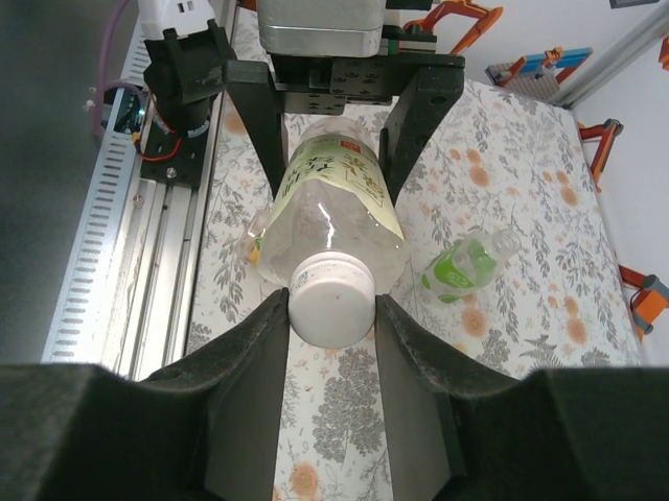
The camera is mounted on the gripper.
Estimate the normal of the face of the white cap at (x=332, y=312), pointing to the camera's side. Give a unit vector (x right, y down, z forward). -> x=0.02, y=0.41, z=-0.91
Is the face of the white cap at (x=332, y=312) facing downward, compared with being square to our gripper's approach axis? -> no
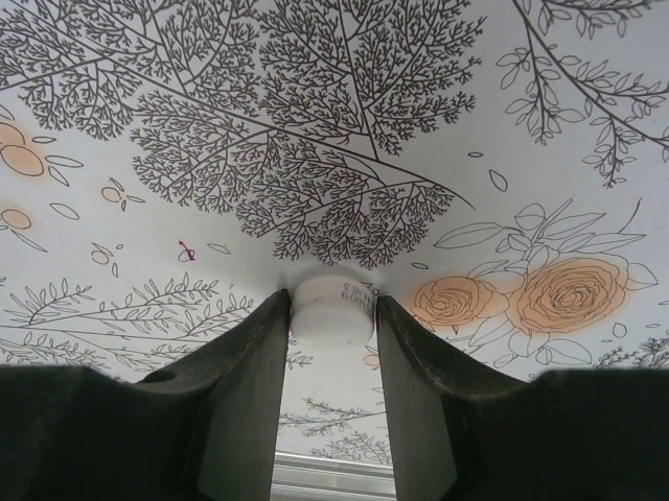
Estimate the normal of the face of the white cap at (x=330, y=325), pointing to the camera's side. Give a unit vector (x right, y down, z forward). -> x=-0.04, y=0.62, z=-0.78
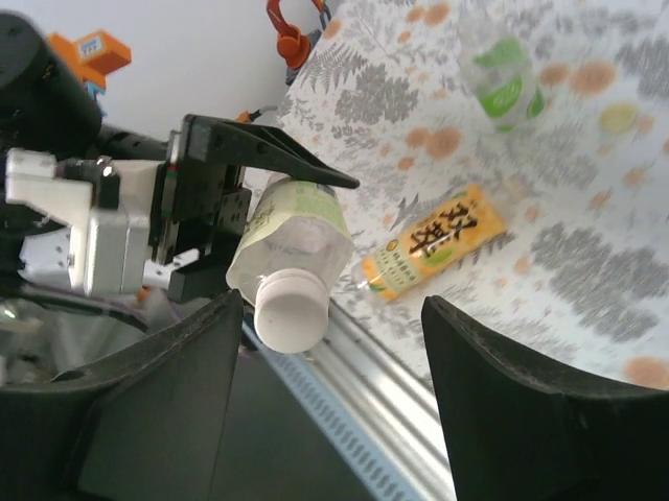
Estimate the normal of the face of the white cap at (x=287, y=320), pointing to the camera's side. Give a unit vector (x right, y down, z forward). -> x=0.11, y=0.32, z=-0.94
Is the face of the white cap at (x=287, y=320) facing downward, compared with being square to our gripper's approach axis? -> no
